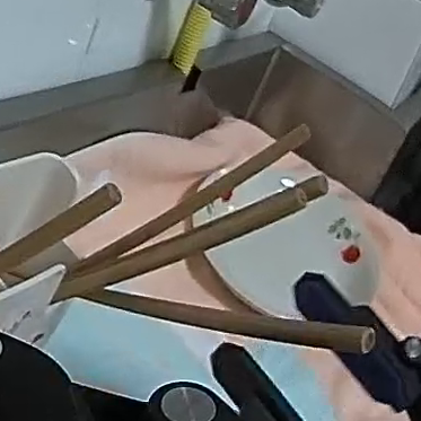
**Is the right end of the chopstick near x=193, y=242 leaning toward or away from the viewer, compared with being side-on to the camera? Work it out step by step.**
Ends: right x=327, y=183; left x=53, y=291
Axis, left to right (right, down, forward): x=0.77, y=-0.31, z=-0.55
Result: toward the viewer

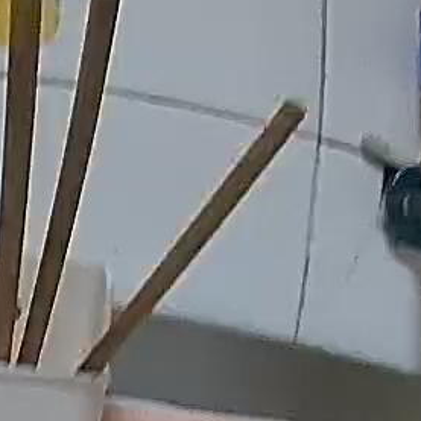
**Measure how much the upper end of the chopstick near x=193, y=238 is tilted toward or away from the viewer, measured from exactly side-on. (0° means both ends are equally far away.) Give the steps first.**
Ends: upper x=300, y=103; lower x=84, y=375
Axis, lower to upper (right, down, forward): x=0.59, y=-0.74, z=-0.31
Result: toward the viewer by 21°

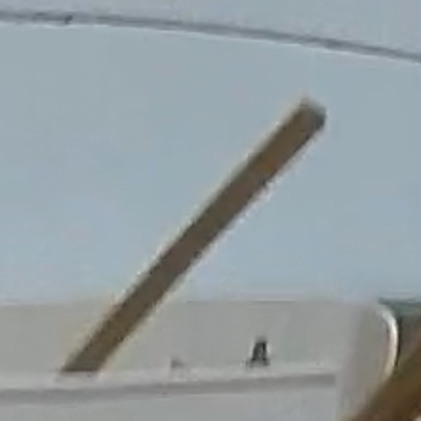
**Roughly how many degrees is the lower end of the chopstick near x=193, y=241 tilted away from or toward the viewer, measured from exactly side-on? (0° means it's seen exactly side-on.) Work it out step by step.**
Ends: lower x=71, y=380; upper x=319, y=107
Axis, upper to lower (right, down, forward): x=-0.64, y=0.73, z=0.26
Result: away from the viewer by 17°

